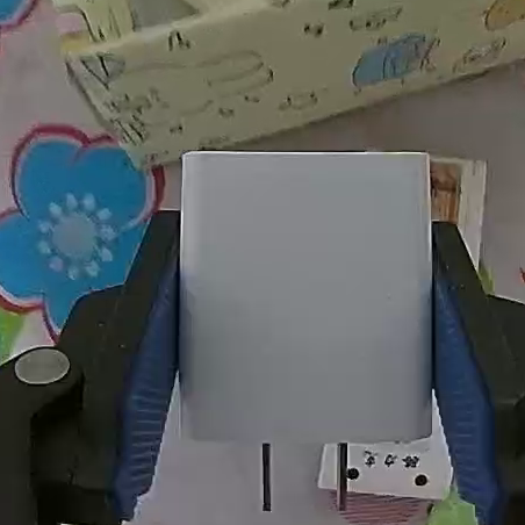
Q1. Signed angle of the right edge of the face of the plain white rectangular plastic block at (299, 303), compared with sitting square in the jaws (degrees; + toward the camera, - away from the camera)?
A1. 0

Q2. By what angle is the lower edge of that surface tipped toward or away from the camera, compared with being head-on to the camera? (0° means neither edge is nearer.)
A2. Away from the camera by 4°

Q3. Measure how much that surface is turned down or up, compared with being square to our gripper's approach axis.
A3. Up by 32°

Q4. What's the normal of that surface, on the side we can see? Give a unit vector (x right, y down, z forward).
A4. (-0.03, 0.01, -1.00)

